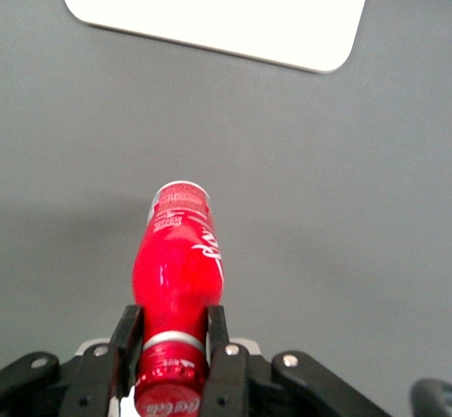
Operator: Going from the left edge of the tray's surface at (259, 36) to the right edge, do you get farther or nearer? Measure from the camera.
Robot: farther
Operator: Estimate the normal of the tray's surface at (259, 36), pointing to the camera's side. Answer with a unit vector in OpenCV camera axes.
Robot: x=0.11, y=0.22, z=-0.97
